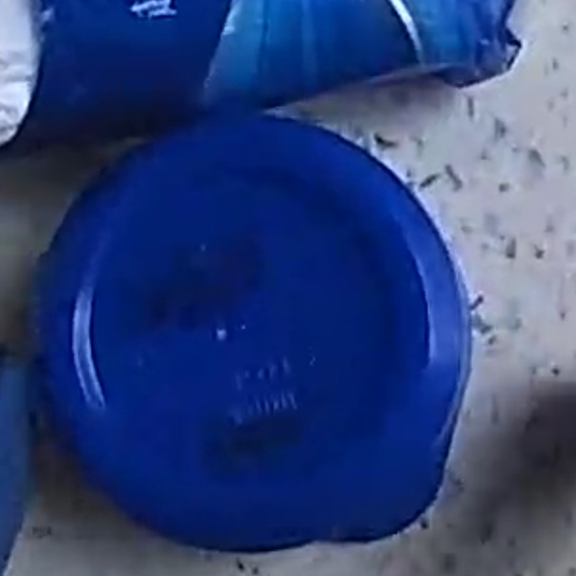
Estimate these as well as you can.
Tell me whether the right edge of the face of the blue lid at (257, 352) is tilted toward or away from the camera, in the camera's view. toward
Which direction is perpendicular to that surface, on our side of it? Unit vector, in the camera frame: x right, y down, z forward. [-0.14, -0.03, -0.99]
